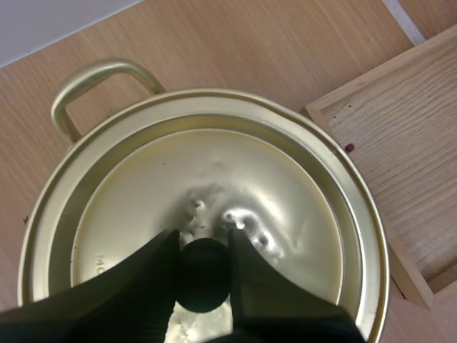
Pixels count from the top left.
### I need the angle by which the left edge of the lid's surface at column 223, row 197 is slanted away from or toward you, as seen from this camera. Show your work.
Normal (right, down, forward): [-0.01, -0.08, -1.00]
Result: away from me by 2°

